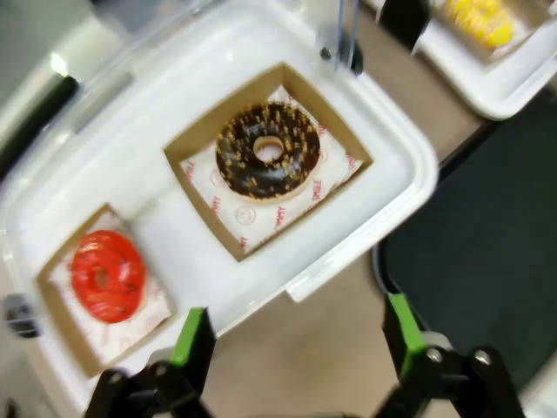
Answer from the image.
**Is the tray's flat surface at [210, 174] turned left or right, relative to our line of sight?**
left

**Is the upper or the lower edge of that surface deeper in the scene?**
upper

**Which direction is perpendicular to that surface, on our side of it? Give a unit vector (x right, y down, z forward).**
(-0.12, -0.16, -0.98)

